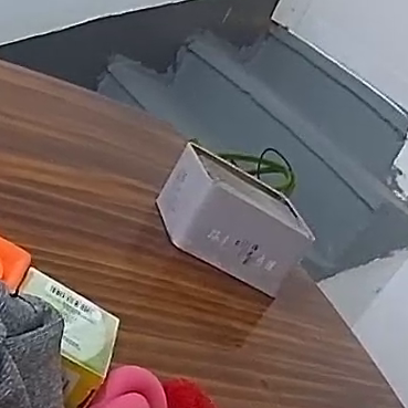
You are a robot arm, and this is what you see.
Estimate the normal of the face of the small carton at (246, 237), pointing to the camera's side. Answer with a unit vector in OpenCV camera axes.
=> x=0.24, y=0.39, z=-0.89
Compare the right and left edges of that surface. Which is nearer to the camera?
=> the left edge
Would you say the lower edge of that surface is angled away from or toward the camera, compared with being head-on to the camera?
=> away from the camera
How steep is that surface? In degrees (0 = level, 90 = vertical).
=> 87°
